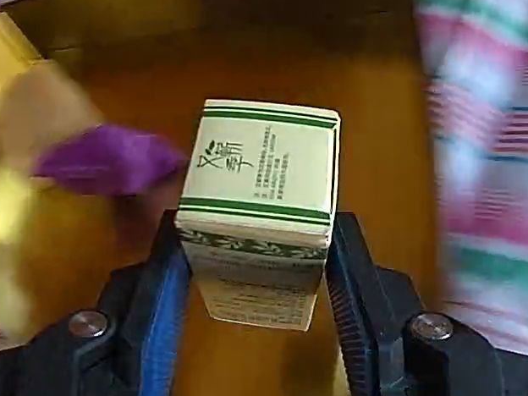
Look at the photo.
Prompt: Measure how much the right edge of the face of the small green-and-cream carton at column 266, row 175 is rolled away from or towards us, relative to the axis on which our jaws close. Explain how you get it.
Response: Normal (right, down, forward): x=-0.02, y=-0.42, z=-0.91
Line between the fingertips: x=1.00, y=0.00, z=0.02
Result: 2 deg towards.

